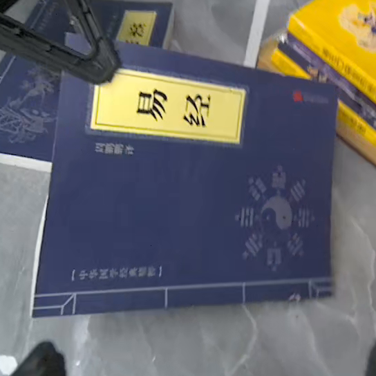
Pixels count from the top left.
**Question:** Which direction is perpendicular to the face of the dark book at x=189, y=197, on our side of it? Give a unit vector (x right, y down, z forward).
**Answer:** (0.29, 0.03, -0.96)

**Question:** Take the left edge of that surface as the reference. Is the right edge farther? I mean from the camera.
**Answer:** yep

